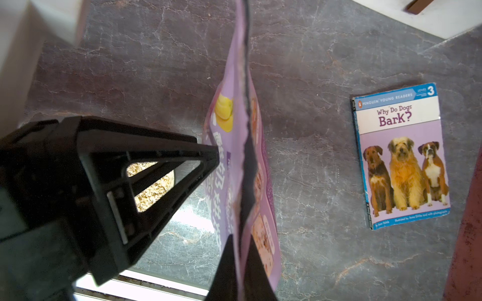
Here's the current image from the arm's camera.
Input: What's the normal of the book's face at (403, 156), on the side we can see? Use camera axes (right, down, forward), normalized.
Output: x=0.01, y=0.05, z=-1.00
